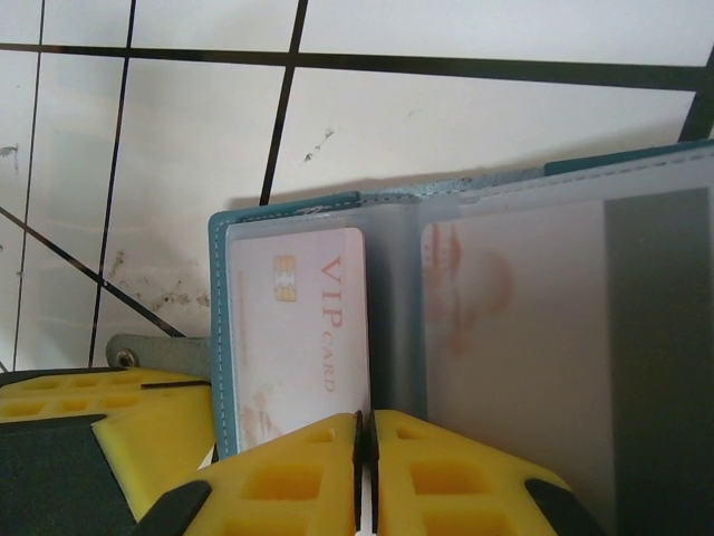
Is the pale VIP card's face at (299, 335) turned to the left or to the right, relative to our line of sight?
to the left
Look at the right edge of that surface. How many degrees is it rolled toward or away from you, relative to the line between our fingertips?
toward me by 42°
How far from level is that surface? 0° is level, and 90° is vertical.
7°
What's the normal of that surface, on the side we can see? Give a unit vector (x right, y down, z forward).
[-0.68, 0.04, -0.73]
